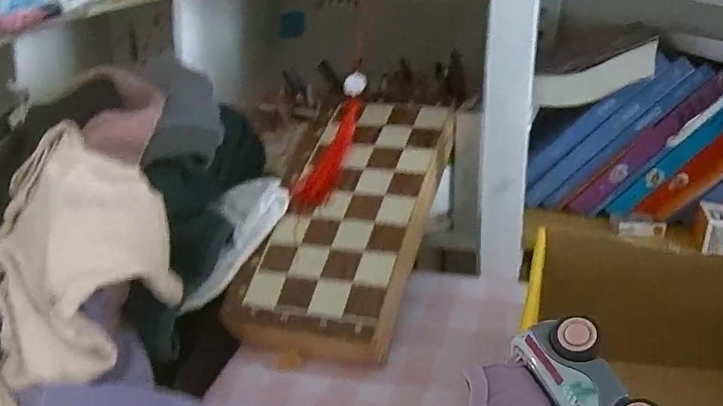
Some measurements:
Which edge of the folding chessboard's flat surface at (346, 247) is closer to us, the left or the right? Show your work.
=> Normal (right, down, forward): (-0.22, -0.66, -0.72)
Result: Right.
